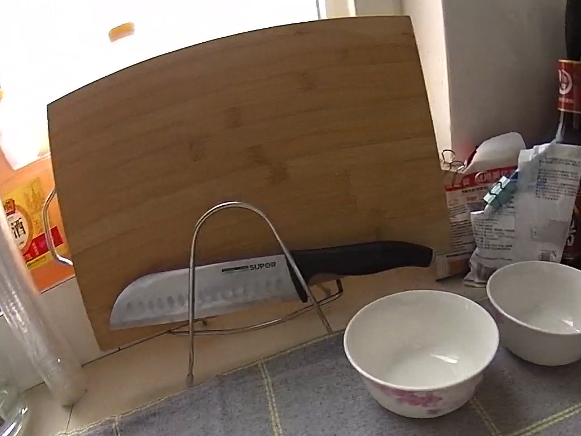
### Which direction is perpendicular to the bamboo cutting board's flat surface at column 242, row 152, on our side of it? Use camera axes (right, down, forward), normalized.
(0.08, -0.01, -1.00)

